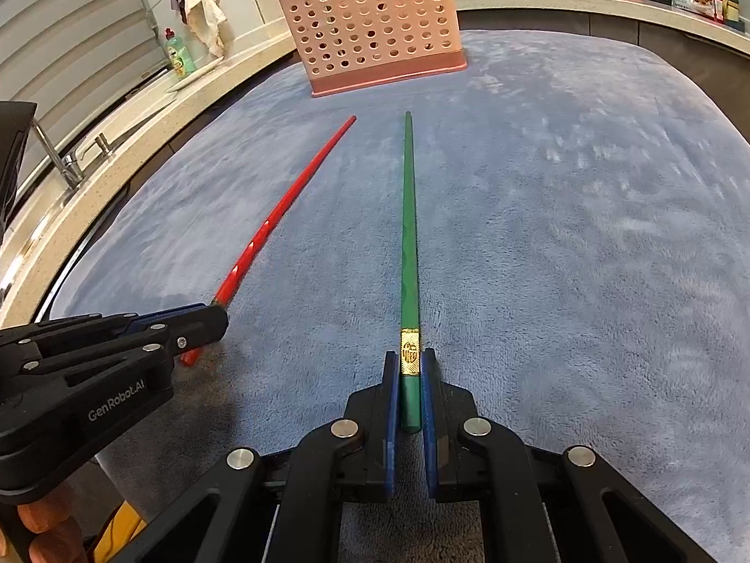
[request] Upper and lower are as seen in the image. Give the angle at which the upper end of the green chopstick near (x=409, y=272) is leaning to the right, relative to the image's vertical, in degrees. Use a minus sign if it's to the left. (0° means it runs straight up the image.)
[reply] 0
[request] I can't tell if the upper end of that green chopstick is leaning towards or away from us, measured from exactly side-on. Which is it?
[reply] Away from us
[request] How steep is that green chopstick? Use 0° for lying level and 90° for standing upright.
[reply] 1 degree
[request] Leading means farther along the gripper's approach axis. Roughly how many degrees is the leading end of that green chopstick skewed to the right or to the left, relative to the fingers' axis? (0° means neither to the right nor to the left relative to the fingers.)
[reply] 1 degree to the left
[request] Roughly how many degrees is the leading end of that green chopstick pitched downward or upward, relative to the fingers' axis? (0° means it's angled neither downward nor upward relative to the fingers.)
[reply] 36 degrees upward
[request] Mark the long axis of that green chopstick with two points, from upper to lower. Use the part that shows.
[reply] (x=408, y=112) and (x=410, y=433)
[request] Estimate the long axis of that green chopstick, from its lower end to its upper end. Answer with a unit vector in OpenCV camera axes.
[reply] x=0.06, y=-0.78, z=0.62
